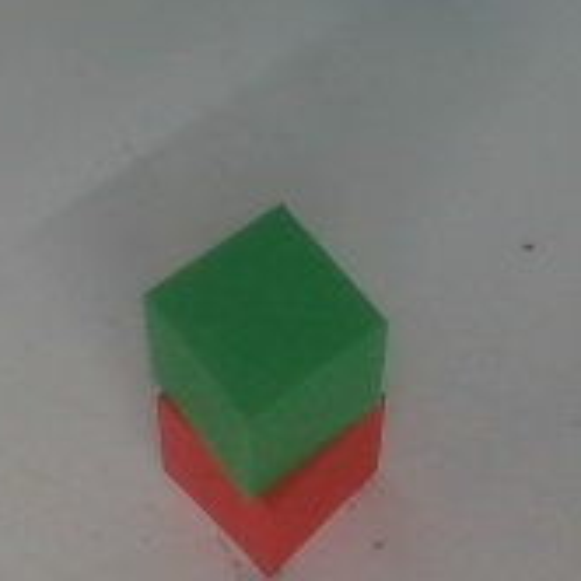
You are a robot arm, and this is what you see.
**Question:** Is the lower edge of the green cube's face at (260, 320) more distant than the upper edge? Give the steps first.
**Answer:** Normal (right, down, forward): x=0.02, y=-0.40, z=-0.92
Result: No.

